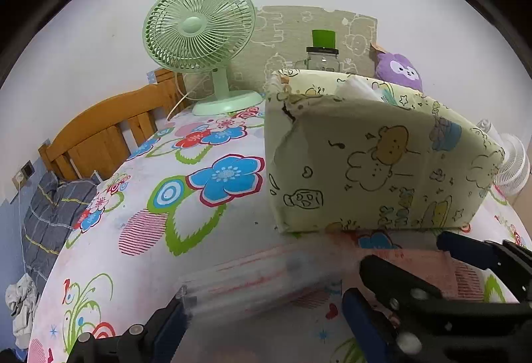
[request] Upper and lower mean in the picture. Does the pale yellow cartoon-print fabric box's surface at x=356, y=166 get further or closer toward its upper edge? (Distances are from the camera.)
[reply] Closer
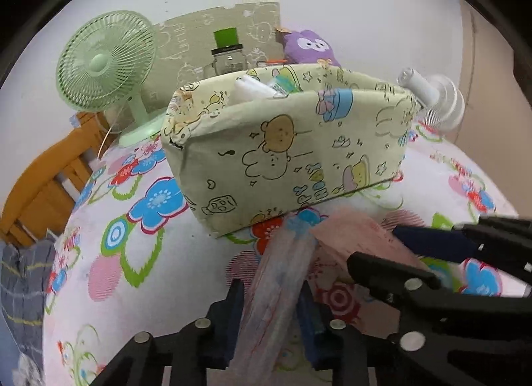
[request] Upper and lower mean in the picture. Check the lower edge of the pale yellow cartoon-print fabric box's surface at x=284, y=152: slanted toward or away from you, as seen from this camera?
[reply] Away
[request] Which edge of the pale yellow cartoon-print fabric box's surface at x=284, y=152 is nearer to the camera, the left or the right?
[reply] Left
